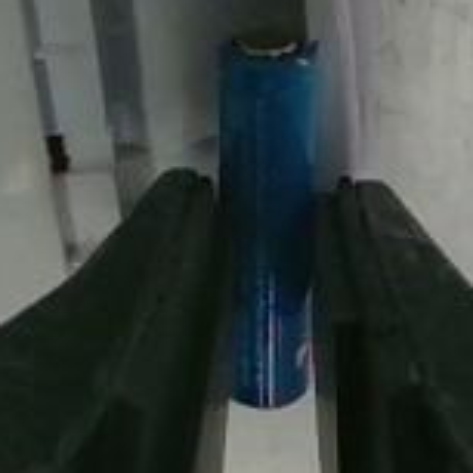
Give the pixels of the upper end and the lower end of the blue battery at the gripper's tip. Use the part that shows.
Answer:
(261, 32) and (276, 406)
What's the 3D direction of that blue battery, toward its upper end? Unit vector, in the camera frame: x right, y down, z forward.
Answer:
[-0.05, -0.86, -0.51]
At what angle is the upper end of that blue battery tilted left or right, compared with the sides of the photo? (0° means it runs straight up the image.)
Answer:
2° left
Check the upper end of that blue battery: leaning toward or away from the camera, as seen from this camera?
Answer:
Toward the camera
